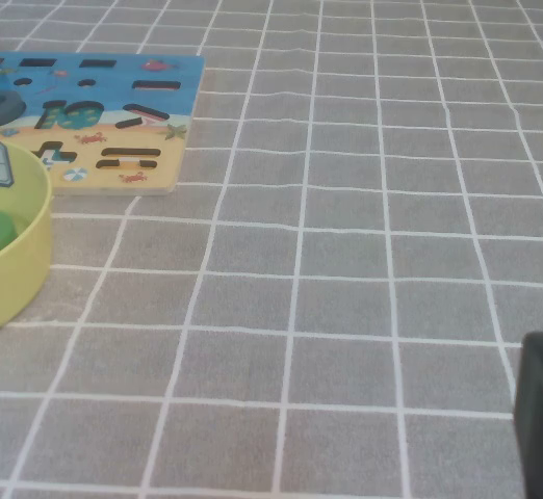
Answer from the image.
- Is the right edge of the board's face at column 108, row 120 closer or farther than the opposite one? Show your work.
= Normal (right, down, forward): (-0.07, -0.74, -0.66)
Result: Closer.
